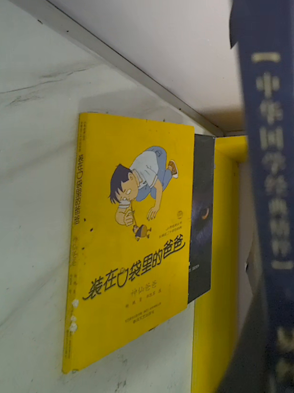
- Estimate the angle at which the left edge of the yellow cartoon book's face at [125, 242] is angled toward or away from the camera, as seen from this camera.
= toward the camera by 40°
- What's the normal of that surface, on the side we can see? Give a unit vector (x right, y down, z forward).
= [0.68, 0.02, -0.74]
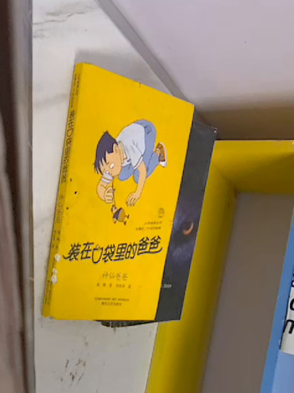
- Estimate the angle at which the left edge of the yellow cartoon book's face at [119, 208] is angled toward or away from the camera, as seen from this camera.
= toward the camera by 45°
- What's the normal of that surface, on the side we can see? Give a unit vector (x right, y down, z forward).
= [0.74, 0.05, -0.67]
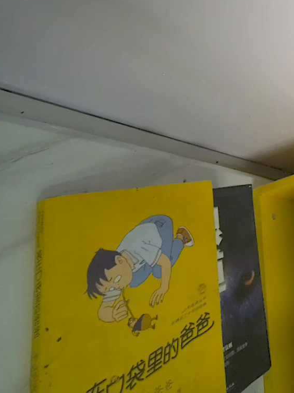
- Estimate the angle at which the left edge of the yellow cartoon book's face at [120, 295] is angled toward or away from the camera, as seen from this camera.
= toward the camera by 24°
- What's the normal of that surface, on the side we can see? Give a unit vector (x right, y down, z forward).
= [0.43, -0.18, -0.88]
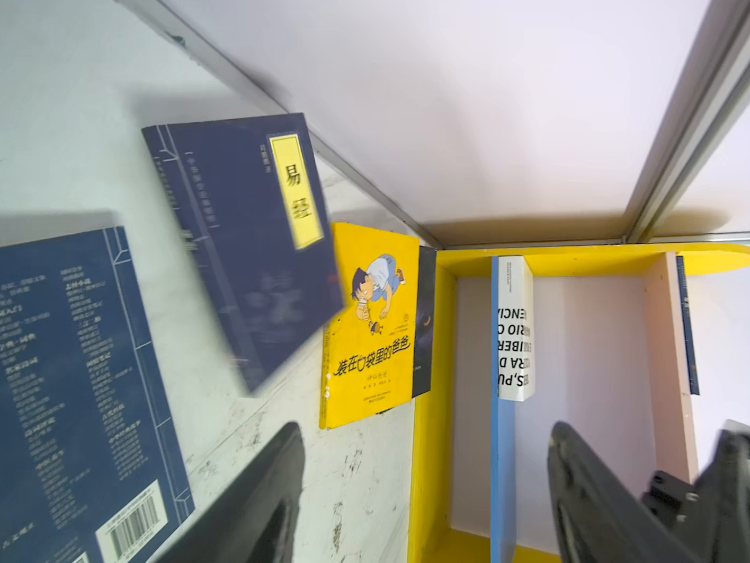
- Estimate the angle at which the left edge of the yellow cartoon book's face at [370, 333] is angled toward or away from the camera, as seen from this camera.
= toward the camera by 44°
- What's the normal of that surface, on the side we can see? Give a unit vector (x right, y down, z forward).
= [0.70, 0.00, -0.72]
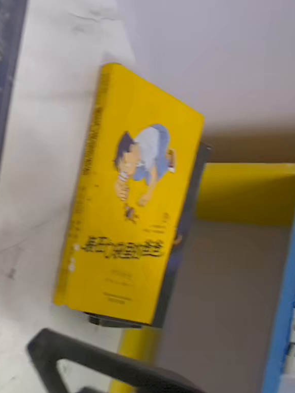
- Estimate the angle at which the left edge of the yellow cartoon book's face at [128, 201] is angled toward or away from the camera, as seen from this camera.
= toward the camera by 60°
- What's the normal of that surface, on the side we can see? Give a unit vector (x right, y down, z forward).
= [0.88, 0.05, -0.47]
